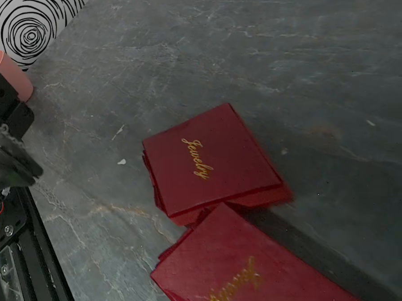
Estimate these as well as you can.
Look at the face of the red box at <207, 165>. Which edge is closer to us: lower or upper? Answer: lower
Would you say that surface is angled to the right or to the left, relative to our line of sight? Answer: left
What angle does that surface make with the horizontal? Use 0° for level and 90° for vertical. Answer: 0 deg
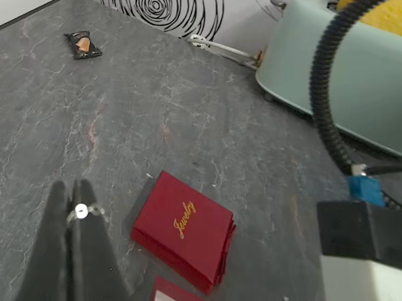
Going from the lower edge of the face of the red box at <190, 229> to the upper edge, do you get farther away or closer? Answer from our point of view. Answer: farther away
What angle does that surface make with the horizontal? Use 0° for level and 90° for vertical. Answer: 1 deg
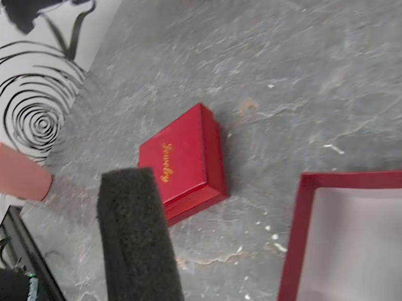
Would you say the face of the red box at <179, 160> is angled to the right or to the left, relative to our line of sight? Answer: left
